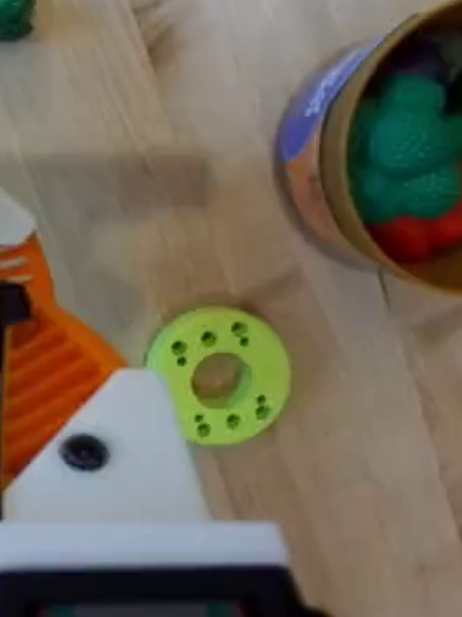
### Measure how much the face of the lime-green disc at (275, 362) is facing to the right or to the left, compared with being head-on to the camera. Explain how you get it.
Normal (right, down, forward): [0.34, 0.09, -0.93]
Result: to the right by 24 deg

